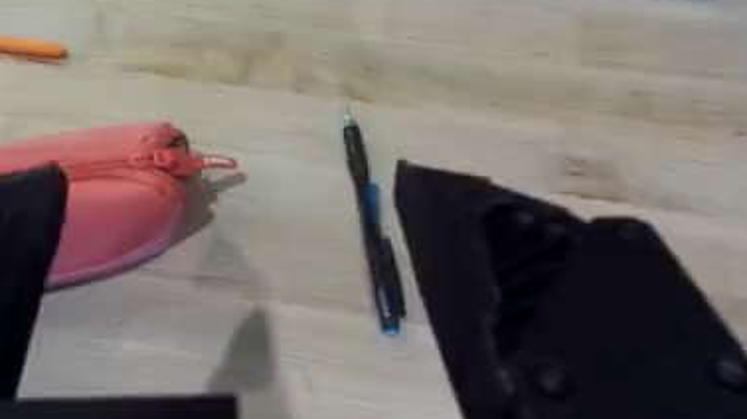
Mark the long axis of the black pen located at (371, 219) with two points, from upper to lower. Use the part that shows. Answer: (346, 111) and (397, 333)
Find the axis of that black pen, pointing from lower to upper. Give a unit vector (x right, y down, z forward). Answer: [-0.21, -0.94, 0.27]
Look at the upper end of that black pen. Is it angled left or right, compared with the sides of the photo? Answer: Left
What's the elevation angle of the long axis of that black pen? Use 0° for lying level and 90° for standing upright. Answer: 0°
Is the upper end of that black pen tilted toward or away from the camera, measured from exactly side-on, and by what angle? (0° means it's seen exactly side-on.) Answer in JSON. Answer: {"direction": "away", "degrees": 15}
